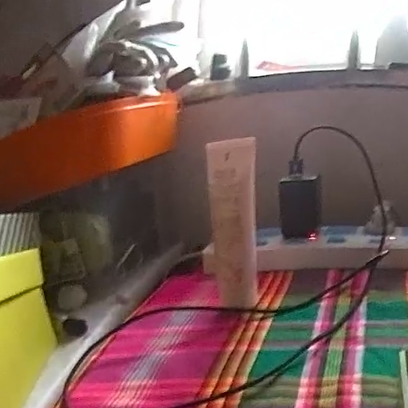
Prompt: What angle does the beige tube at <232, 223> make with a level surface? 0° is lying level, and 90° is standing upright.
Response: 84°

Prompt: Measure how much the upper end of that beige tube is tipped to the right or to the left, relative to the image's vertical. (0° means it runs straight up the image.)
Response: 2° to the left

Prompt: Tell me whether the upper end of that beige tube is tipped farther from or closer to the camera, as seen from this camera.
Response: Closer to the camera

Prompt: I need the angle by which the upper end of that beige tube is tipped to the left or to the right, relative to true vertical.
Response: 3° to the right

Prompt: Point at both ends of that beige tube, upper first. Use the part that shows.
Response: <231, 139> and <238, 308>

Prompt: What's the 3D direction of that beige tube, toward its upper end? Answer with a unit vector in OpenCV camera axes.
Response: x=-0.10, y=-0.99, z=-0.10

